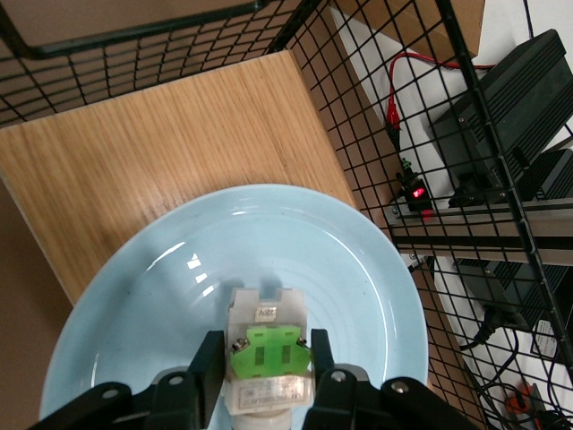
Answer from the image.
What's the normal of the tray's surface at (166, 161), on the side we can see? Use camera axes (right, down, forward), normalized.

(0.37, -0.05, -0.93)

